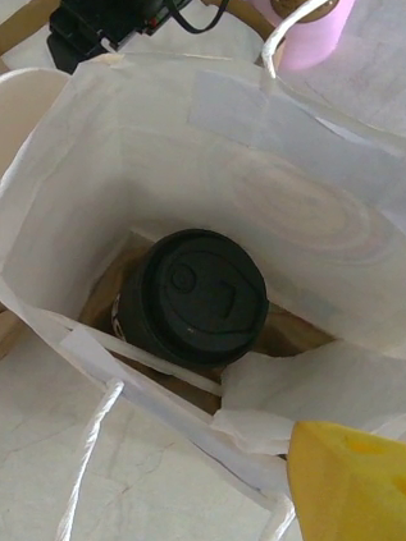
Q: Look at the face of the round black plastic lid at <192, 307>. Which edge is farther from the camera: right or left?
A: Right.
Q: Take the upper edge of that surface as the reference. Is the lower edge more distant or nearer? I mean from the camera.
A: Nearer.
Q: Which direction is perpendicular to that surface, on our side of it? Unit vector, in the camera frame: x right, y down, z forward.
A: x=0.39, y=-0.25, z=-0.88
